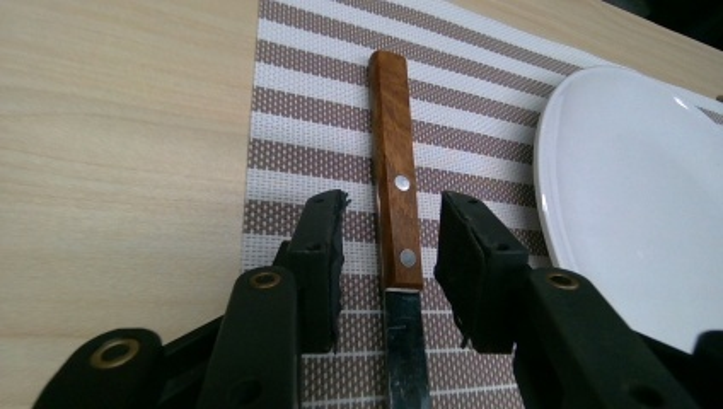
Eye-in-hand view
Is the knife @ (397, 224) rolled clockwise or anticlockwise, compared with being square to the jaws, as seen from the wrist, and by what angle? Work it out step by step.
Ends: upper (386, 50); lower (409, 407)
Axis, lower to upper (right, down, forward): [-0.03, -0.95, 0.32]
Fingers: [0.00, -0.30, 0.95]
Result: 2 degrees anticlockwise
